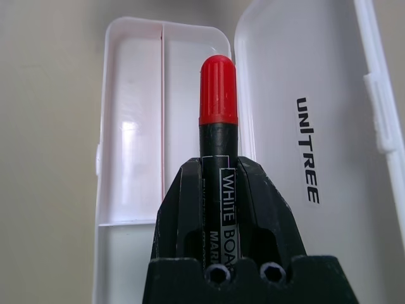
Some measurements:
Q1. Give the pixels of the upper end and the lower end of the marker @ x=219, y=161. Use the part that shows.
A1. x=217, y=55 and x=221, y=270

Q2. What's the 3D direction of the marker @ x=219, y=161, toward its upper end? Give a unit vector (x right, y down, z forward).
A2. x=-0.01, y=-0.98, z=0.17

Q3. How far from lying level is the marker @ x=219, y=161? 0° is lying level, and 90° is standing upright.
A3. 3°.

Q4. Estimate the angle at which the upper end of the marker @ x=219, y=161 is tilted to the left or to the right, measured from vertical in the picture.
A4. Left by 1°.

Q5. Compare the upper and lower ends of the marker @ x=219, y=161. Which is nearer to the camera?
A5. Lower.

